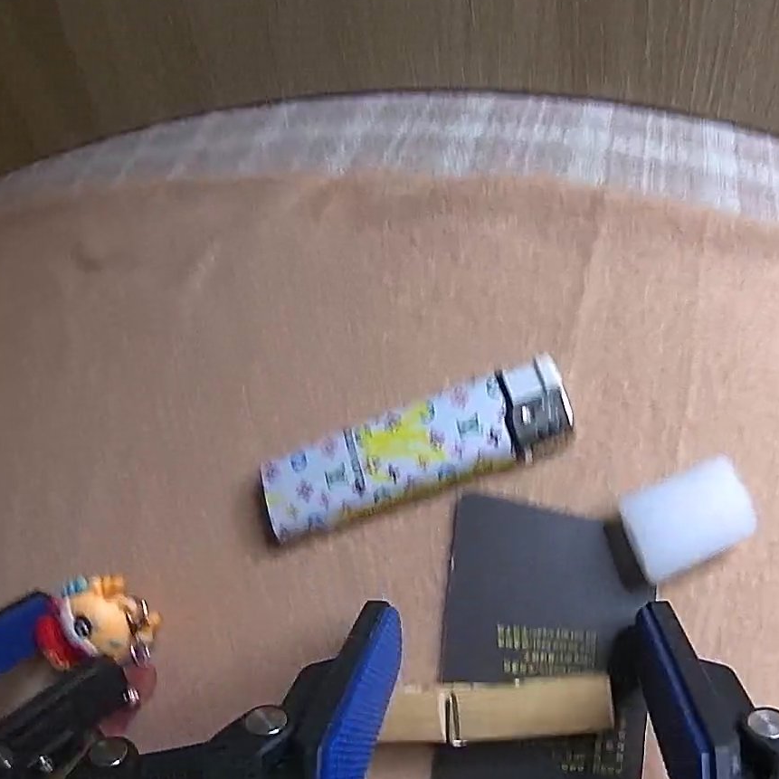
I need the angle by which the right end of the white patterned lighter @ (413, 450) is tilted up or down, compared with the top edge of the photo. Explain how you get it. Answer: Ends: right (567, 392); left (262, 511)
Result: 21° up
